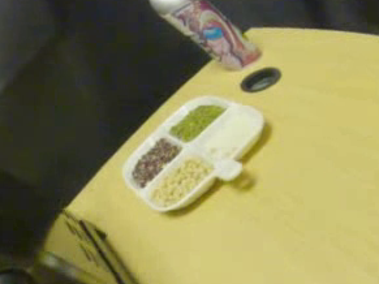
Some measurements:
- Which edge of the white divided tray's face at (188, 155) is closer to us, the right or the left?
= Right.
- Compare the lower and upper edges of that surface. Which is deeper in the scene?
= Upper.
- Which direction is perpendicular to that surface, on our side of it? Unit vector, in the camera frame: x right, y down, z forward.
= [-0.61, -0.62, -0.50]
